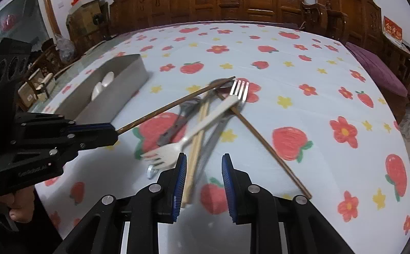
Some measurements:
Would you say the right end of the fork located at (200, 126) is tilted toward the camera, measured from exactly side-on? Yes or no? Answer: No
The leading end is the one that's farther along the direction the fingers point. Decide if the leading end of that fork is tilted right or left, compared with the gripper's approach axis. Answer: Right
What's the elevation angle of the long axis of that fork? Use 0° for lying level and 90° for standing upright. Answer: 4°
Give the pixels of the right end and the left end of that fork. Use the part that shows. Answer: (249, 83) and (151, 169)
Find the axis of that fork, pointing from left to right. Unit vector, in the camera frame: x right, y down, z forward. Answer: x=0.71, y=-0.63, z=0.33
